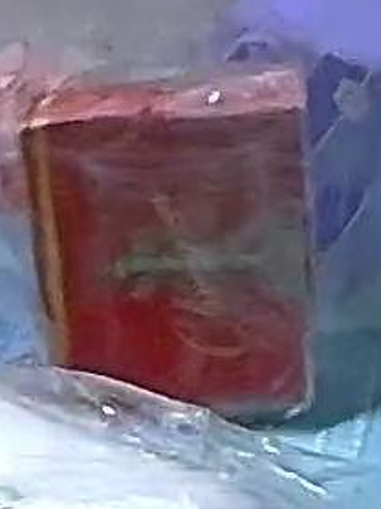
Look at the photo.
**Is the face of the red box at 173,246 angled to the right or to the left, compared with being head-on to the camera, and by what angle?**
1 deg to the left

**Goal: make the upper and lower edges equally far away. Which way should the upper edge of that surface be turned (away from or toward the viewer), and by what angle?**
turn it 16 deg away from the viewer

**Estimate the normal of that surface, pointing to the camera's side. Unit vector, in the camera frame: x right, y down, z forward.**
[0.00, 0.28, -0.96]

